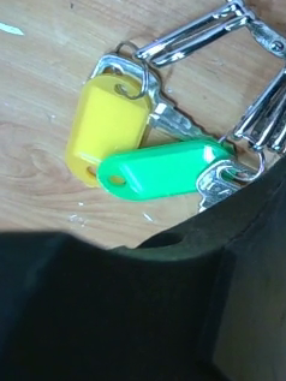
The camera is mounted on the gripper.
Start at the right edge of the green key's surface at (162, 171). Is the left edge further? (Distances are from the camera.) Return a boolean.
true
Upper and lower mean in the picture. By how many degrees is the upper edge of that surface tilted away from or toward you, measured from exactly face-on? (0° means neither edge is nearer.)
toward by 36 deg
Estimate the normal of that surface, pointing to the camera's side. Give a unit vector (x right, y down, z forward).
x=-0.36, y=0.59, z=-0.73
